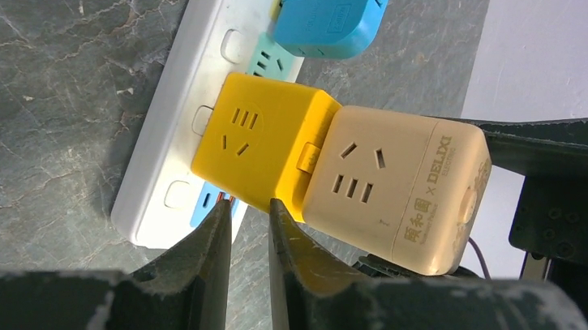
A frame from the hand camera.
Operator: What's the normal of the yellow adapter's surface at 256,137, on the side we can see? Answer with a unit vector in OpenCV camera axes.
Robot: [-0.44, -0.21, -0.87]
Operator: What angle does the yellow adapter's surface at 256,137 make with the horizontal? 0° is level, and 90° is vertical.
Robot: 86 deg
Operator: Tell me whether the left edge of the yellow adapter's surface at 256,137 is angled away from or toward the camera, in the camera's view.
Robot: Away
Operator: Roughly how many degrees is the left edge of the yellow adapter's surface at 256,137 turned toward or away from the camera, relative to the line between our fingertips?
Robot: 33 deg away
